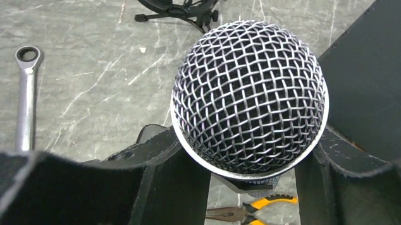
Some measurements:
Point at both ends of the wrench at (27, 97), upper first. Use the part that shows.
(30, 45) and (24, 151)

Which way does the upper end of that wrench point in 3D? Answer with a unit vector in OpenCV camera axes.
[-0.14, -0.97, 0.20]

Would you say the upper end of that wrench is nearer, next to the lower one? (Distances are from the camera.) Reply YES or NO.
NO

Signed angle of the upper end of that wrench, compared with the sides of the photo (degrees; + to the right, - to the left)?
3

